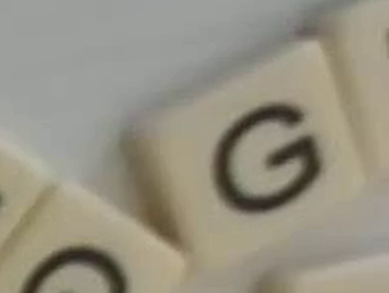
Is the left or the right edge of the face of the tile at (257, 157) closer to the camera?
the left edge
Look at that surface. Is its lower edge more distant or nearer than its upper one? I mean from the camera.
more distant
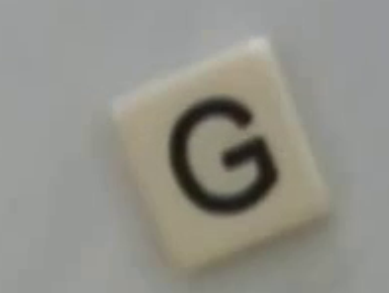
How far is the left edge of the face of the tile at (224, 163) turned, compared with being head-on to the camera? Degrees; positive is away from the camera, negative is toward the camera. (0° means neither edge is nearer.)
12
